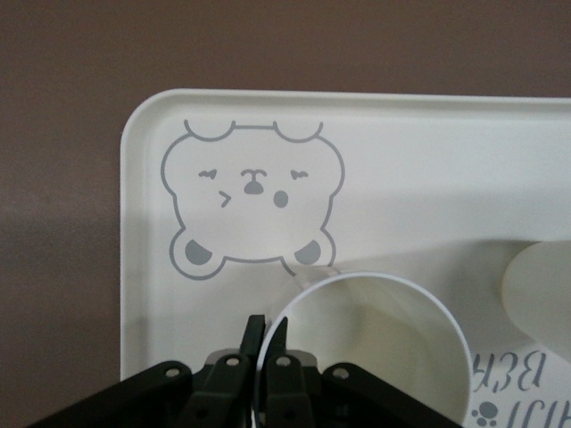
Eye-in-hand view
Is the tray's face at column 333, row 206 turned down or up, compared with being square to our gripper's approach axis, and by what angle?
Up by 4 degrees
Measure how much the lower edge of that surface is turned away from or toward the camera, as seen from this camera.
Toward by 1 degree
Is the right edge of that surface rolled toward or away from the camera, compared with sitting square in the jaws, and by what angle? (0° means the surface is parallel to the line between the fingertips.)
Away by 3 degrees
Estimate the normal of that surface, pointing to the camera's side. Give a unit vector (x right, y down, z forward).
x=0.03, y=0.00, z=-1.00
